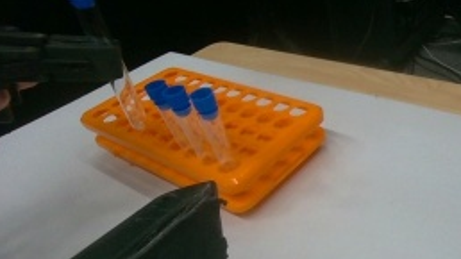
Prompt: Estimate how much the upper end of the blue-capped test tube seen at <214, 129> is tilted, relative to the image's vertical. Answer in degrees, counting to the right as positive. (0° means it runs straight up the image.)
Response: -20

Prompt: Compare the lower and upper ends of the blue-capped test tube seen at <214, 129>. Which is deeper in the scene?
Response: lower

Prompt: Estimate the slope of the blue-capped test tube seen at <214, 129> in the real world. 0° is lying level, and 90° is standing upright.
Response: 81°

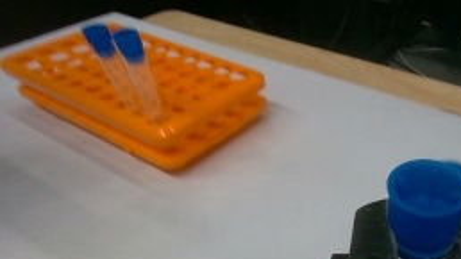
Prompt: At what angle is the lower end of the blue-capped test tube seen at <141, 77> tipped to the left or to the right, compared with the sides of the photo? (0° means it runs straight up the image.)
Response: right by 19°

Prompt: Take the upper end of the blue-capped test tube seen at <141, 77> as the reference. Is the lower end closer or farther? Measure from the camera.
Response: farther

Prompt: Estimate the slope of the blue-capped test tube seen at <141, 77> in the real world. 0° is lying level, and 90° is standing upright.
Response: 80°

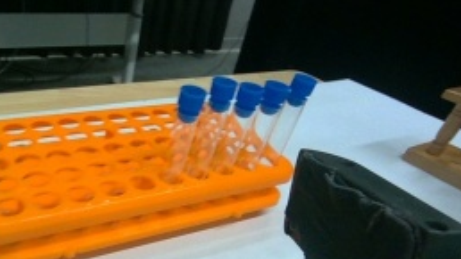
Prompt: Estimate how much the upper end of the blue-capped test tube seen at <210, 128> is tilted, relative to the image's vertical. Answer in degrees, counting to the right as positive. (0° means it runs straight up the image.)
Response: 18

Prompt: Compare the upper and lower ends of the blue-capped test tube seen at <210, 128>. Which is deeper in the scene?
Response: lower

